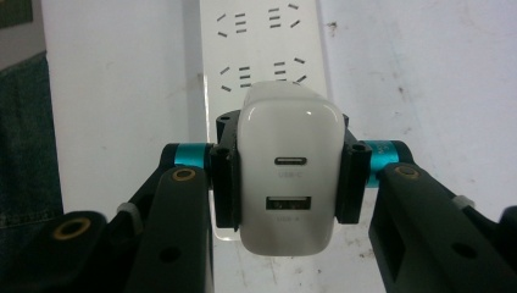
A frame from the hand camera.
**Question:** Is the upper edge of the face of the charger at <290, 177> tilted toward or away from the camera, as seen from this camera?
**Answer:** Toward the camera.

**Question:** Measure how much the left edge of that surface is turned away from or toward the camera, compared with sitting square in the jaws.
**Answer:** 2° away from the camera.

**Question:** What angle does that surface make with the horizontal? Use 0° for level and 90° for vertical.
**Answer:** 25°.

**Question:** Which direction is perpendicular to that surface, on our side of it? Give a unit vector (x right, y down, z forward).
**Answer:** (-0.03, 0.29, -0.96)

